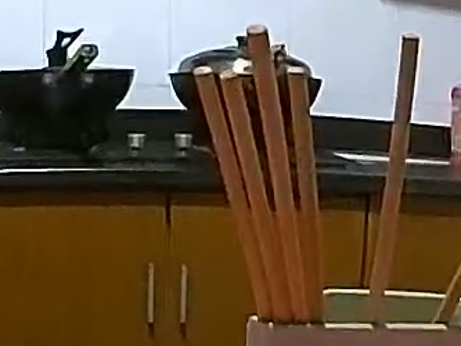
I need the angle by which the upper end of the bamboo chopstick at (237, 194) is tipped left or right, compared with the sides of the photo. 15 deg left
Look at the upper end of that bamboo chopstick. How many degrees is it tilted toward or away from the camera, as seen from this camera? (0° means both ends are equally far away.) 34 deg toward the camera
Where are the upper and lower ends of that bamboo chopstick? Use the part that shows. (204, 72) and (268, 318)
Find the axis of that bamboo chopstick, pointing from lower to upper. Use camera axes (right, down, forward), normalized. [-0.21, -0.82, -0.53]
